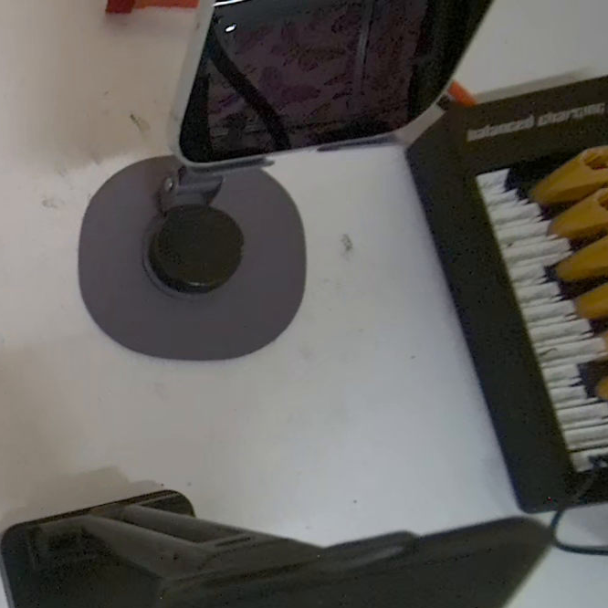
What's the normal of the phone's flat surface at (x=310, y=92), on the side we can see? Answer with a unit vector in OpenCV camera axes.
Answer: x=0.43, y=0.60, z=-0.67
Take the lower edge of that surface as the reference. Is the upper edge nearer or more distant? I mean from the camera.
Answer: Nearer.
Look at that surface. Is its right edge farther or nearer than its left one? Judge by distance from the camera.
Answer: Farther.
